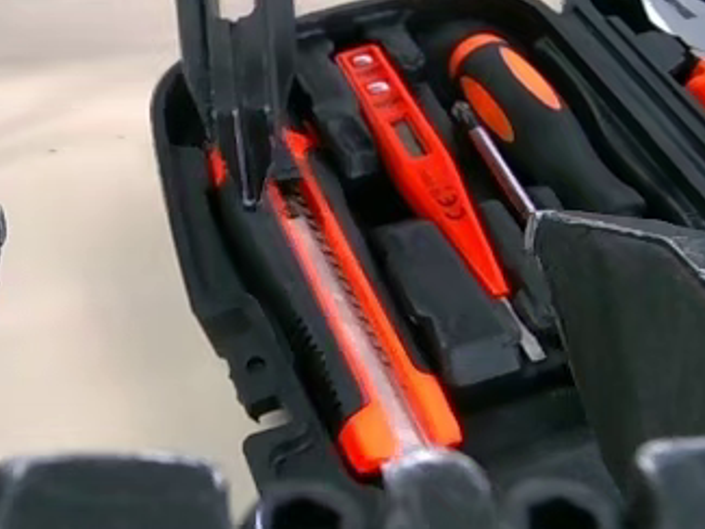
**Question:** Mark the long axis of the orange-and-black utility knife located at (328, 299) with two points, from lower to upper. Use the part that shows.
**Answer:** (411, 467) and (248, 141)

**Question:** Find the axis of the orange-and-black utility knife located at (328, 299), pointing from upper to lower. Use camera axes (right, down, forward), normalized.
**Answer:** [0.40, 0.76, -0.51]

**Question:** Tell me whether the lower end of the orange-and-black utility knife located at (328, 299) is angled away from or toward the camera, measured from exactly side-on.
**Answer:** Toward the camera.

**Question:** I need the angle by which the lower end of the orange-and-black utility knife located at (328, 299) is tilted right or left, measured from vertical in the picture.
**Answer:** 27 deg right.

